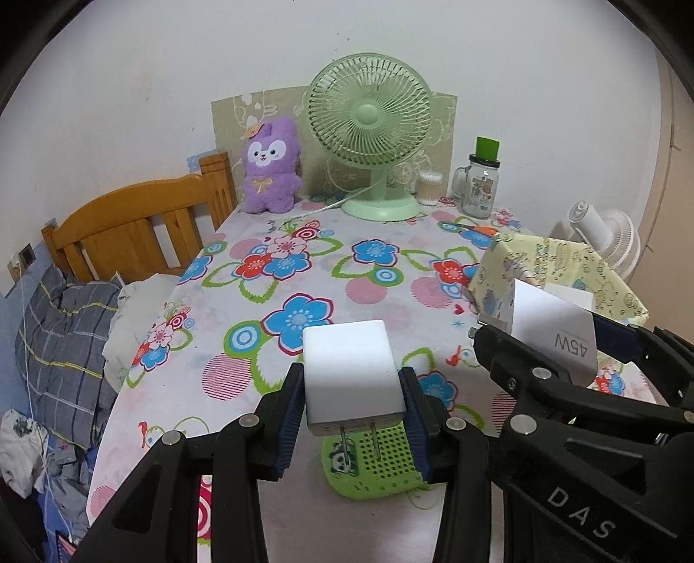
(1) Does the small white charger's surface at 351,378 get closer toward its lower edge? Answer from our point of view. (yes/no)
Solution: yes
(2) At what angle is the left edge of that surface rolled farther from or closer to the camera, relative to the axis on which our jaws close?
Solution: 1° farther
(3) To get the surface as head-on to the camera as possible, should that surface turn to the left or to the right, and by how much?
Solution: 0°
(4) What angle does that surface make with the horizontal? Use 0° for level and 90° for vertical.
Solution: 9°
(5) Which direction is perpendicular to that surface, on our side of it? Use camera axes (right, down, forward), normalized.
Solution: x=-0.01, y=-0.69, z=-0.72
